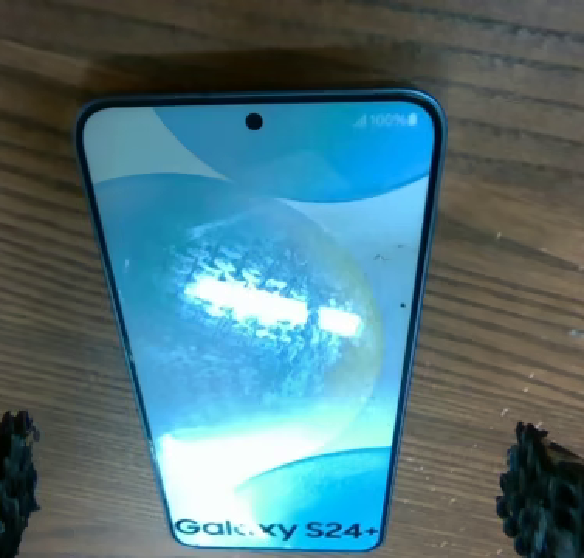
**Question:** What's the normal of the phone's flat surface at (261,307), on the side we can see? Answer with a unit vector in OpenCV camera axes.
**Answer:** (-0.02, 0.53, -0.85)

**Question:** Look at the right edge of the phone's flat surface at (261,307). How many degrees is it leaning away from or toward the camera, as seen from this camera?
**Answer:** Toward the camera by 5°.

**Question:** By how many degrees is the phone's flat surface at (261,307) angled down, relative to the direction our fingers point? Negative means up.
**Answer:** 6

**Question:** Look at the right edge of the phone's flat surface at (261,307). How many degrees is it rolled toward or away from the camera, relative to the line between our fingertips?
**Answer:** Toward the camera by 2°.

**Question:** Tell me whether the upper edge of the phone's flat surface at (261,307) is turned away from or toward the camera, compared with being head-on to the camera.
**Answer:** Toward the camera.

